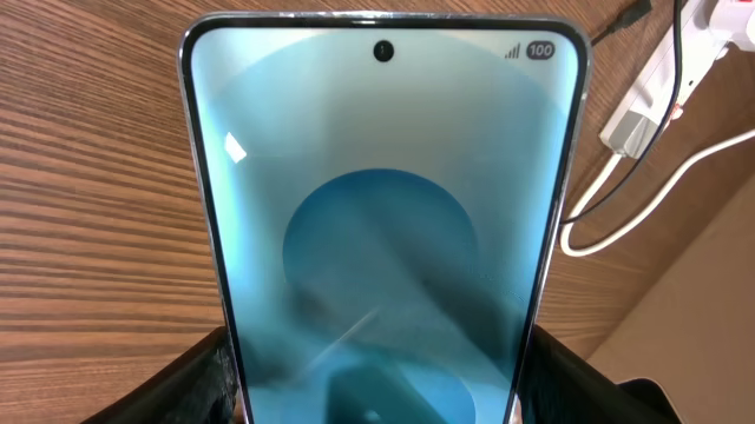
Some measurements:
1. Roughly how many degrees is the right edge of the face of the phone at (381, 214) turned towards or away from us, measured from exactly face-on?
Towards us by 1°.
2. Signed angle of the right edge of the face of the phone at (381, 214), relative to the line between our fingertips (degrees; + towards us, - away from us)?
1
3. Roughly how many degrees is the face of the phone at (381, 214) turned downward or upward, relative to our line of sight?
Downward by 22°.
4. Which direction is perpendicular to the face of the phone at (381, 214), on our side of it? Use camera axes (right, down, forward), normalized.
[-0.02, 0.37, -0.93]
